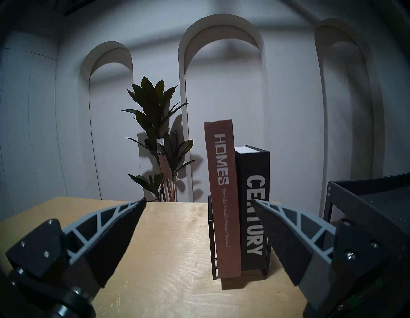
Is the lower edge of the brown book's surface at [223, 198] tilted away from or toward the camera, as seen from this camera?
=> Away.
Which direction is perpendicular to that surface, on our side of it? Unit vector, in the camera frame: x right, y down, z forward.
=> (0.01, 0.15, -0.99)
